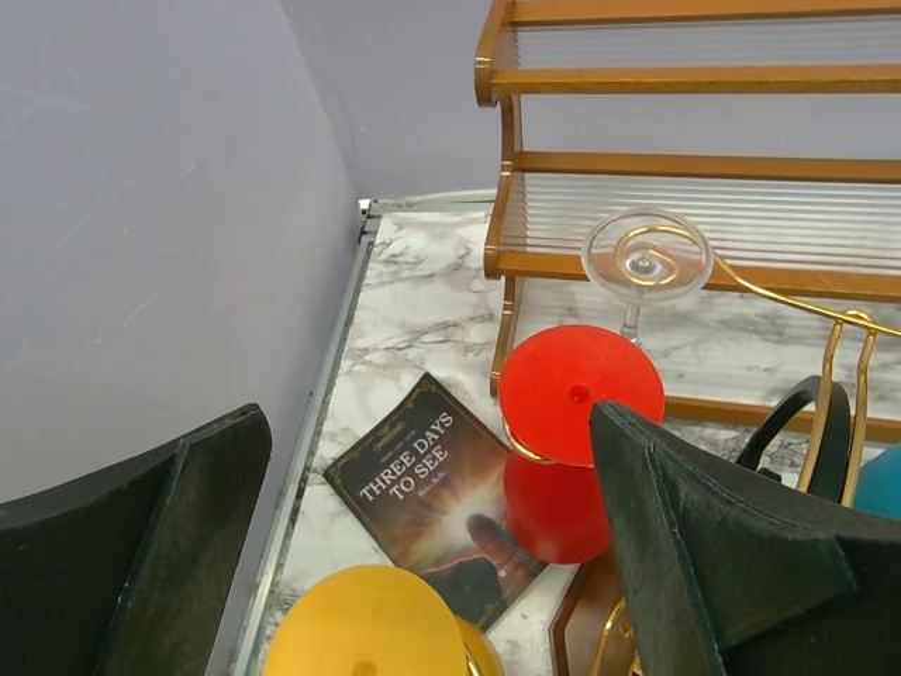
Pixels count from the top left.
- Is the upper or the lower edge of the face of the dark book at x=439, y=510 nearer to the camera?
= the lower edge
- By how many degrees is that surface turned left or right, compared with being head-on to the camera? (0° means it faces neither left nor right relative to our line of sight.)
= left by 13°
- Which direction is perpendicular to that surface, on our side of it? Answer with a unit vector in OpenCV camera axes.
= x=-0.19, y=-0.52, z=-0.83
